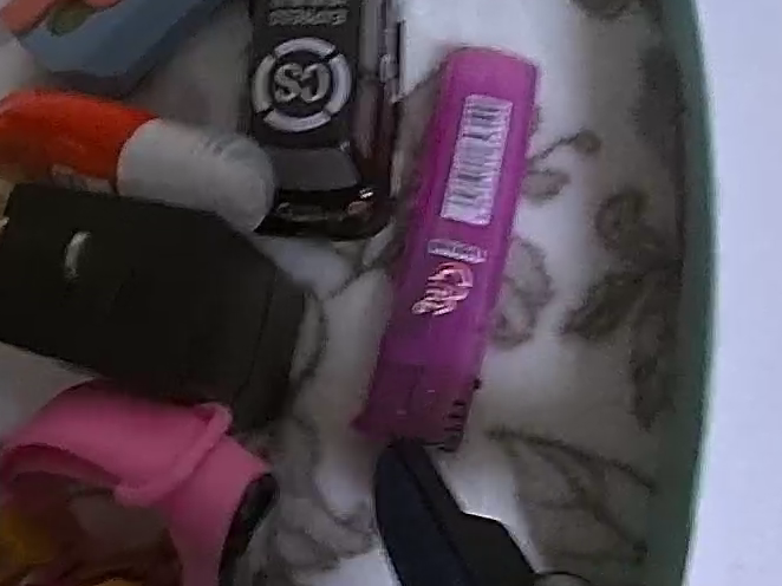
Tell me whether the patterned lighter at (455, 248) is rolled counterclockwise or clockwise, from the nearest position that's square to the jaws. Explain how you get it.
Ends: upper (487, 49); lower (409, 445)
Axis, lower to upper (right, down, forward): x=0.22, y=-0.95, z=0.21
Fingers: x=-0.28, y=-0.31, z=0.91
Result: CW
